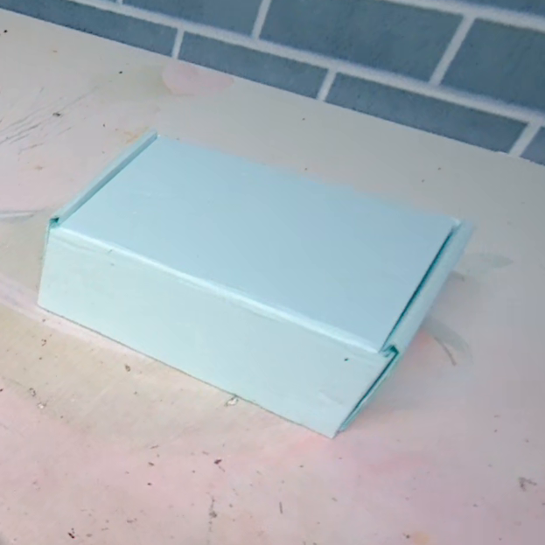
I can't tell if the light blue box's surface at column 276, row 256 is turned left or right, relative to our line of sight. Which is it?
right
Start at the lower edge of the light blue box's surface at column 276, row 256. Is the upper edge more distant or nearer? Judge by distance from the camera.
more distant
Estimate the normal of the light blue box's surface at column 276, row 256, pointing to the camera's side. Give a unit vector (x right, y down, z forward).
[0.30, -0.80, -0.52]
